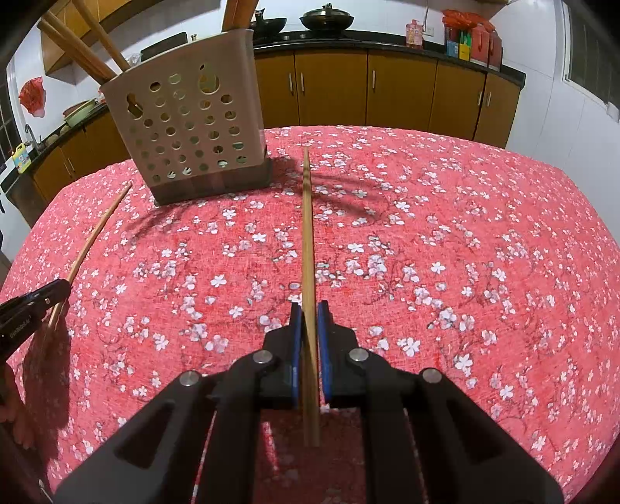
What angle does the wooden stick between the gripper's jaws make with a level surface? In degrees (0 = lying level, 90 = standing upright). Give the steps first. Ends: lower (312, 446); upper (306, 147)
Axis, upper to lower (right, down, forward): x=0.02, y=0.76, z=-0.65
Up: x=-0.05, y=-0.64, z=-0.77
Result: 1 degree
